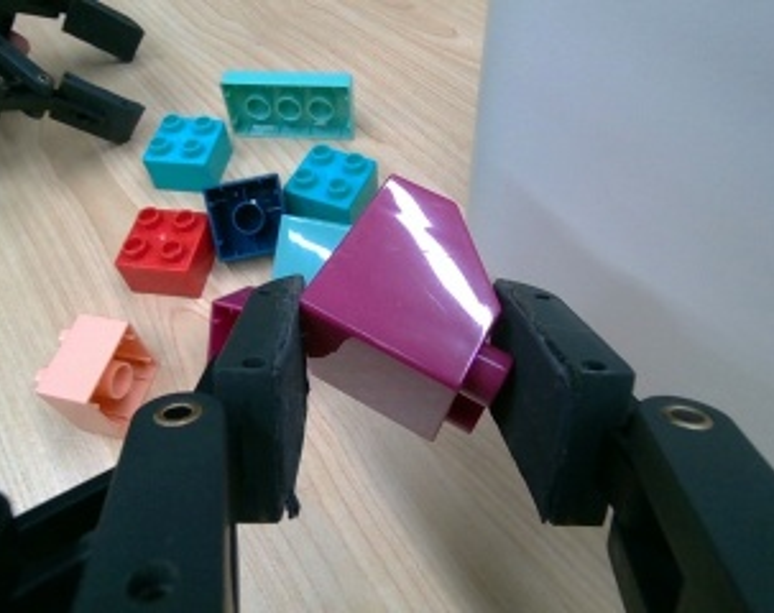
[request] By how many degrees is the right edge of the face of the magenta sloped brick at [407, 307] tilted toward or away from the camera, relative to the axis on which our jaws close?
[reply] 4° away from the camera
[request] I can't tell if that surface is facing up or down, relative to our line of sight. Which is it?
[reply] up
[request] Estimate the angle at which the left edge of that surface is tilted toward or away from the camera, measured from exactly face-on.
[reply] 11° toward the camera
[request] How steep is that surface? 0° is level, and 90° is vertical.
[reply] 8°
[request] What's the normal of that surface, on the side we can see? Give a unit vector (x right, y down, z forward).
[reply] x=0.12, y=-0.56, z=-0.82
